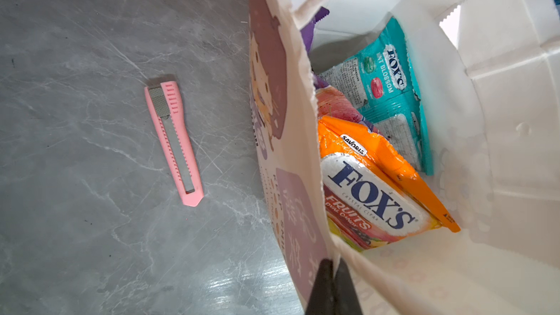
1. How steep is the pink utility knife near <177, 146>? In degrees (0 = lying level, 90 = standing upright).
3°
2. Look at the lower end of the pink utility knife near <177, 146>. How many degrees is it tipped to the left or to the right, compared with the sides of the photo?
17° right
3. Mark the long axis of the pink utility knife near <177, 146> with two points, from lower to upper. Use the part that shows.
<195, 206> and <158, 82>
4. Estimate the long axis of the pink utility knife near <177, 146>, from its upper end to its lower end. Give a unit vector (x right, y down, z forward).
[0.26, 0.96, 0.14]
